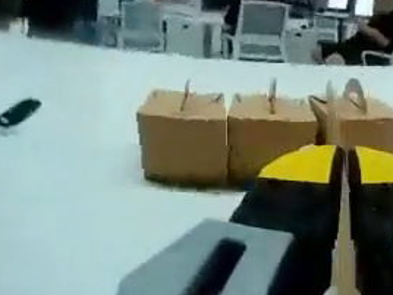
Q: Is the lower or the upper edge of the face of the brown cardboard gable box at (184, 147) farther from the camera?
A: lower
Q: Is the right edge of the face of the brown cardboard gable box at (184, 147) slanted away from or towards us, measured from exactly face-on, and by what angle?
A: towards by 6°
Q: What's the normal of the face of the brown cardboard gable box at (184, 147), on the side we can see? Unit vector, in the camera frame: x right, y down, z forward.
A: [-0.06, 0.44, -0.89]
